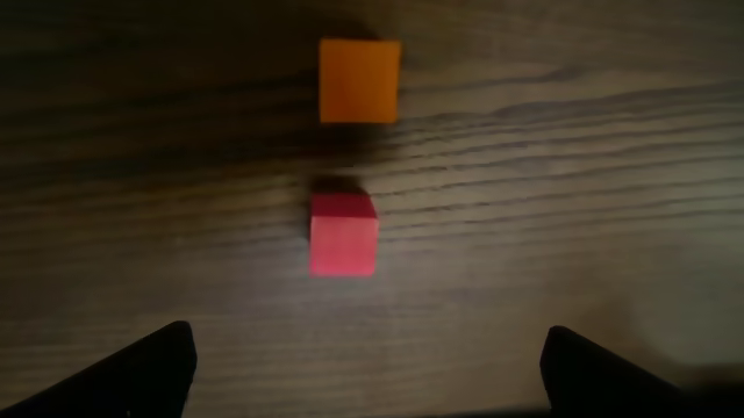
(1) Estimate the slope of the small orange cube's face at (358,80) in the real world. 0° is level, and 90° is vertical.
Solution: 2°
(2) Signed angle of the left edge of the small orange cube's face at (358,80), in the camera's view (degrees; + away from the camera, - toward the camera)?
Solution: -7
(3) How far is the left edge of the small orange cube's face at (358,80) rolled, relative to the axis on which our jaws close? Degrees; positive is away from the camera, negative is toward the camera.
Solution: -11
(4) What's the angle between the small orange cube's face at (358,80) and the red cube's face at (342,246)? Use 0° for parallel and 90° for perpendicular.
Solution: 3°
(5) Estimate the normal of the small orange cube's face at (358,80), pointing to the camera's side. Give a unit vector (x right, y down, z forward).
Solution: (0.15, 0.41, -0.90)
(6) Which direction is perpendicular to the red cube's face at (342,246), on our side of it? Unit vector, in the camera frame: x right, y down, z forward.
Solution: (0.14, 0.37, -0.92)
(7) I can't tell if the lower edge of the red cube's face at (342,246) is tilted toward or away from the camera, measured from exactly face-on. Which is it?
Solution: away
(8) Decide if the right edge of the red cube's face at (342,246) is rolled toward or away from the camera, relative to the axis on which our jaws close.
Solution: away
